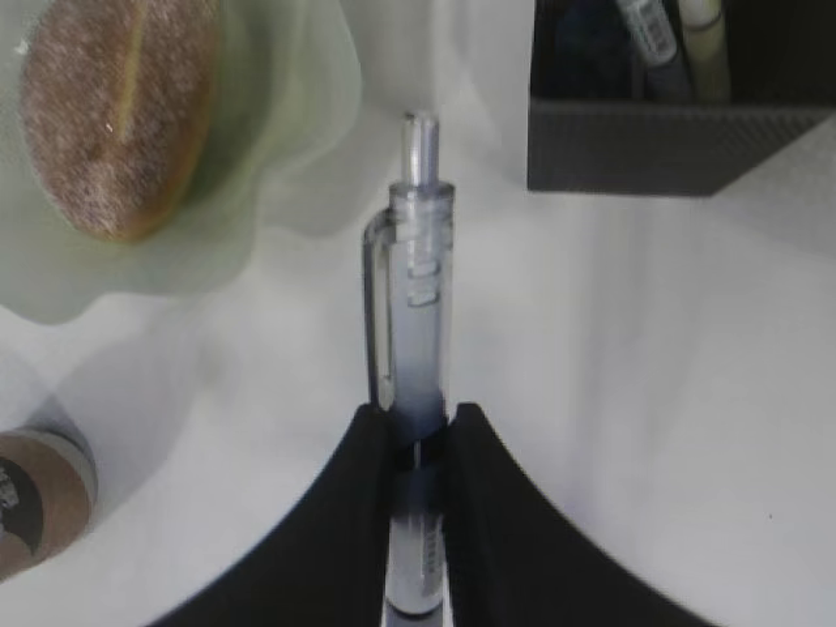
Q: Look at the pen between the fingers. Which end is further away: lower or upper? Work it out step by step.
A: Ends: upper x=405, y=114; lower x=419, y=625
Axis, lower to upper (right, down, forward): x=-0.02, y=-0.94, z=-0.34
Result: the lower end
